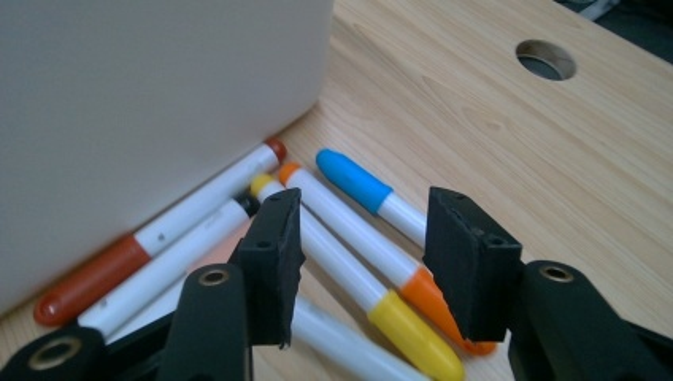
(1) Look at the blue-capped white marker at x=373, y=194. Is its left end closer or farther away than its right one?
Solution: farther away
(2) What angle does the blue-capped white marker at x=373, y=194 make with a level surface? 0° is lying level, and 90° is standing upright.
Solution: 2°
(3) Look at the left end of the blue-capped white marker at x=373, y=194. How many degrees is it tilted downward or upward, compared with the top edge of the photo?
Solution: upward by 36°
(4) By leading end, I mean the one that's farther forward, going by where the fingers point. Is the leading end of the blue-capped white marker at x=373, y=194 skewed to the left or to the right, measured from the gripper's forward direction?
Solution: to the left
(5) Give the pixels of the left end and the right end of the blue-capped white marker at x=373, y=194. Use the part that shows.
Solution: x=317, y=154 and x=431, y=236
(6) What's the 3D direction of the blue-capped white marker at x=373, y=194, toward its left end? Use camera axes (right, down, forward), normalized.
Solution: (-0.77, -0.57, 0.29)
